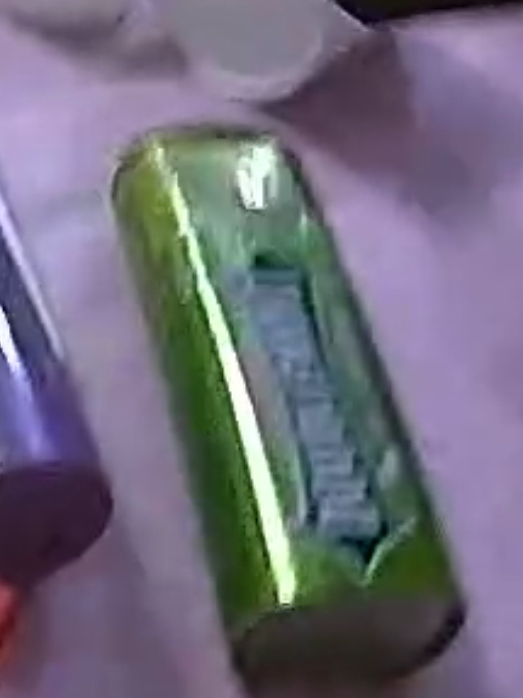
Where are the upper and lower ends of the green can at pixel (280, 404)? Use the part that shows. (178, 121) and (362, 692)
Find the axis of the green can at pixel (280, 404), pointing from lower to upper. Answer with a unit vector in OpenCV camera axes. x=-0.26, y=-0.74, z=0.62
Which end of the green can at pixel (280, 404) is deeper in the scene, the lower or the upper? the upper end
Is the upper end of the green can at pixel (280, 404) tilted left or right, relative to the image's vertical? left
